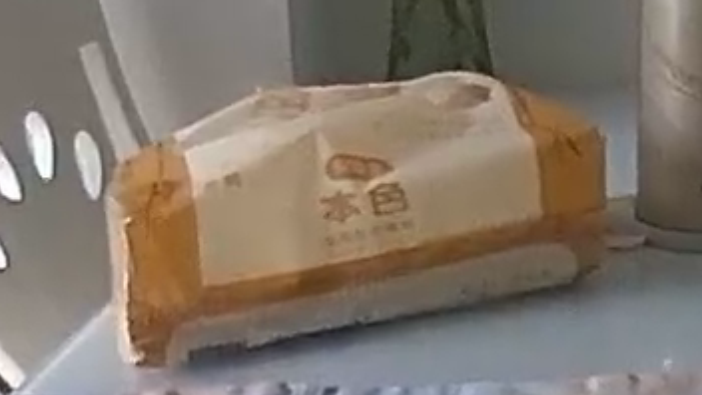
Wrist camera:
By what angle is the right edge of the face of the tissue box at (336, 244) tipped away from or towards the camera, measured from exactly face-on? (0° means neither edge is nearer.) away by 7 deg
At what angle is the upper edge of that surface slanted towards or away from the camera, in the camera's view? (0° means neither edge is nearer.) 0 deg
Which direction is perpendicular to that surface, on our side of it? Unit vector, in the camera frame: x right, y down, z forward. x=0.13, y=-0.04, z=-0.99
